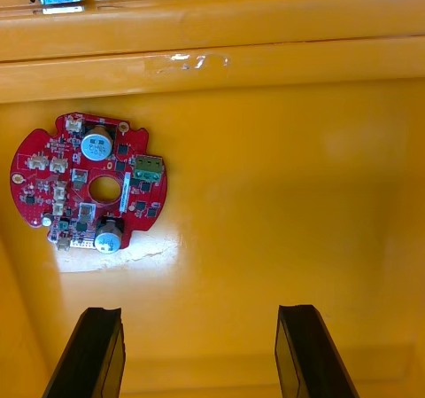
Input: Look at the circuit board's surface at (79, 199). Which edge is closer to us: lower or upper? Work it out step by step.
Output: Normal (right, down, forward): x=0.17, y=0.50, z=-0.85
Result: Upper.
